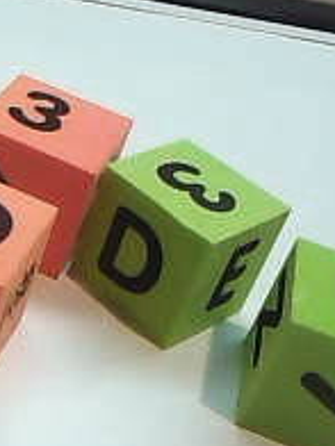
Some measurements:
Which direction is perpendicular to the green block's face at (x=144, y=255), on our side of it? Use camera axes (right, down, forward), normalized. (-0.59, 0.26, -0.76)
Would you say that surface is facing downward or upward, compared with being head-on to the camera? Downward.
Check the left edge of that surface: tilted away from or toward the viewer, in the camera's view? Away from the viewer.
